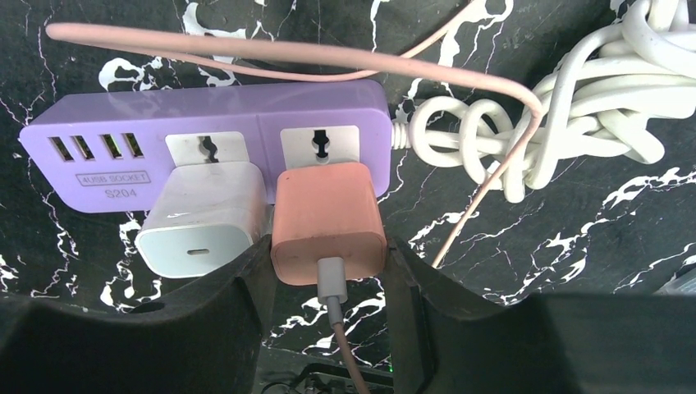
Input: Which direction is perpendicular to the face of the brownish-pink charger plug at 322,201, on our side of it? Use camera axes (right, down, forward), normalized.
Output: x=-0.05, y=-0.71, z=-0.70
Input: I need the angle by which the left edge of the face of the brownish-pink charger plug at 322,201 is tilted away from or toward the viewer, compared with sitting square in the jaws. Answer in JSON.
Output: {"direction": "away", "degrees": 3}
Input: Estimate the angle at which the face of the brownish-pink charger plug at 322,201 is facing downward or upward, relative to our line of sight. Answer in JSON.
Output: {"direction": "up", "degrees": 45}
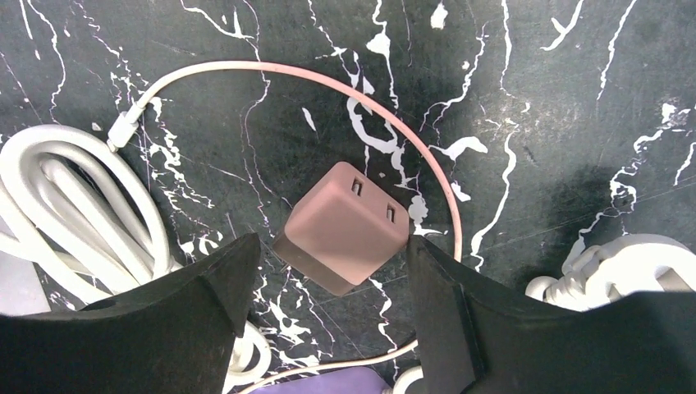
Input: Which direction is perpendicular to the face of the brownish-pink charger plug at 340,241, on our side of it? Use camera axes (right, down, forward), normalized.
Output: x=-0.04, y=0.50, z=-0.86
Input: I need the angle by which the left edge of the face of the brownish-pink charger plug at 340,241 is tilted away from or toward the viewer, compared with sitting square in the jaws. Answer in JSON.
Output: {"direction": "away", "degrees": 3}
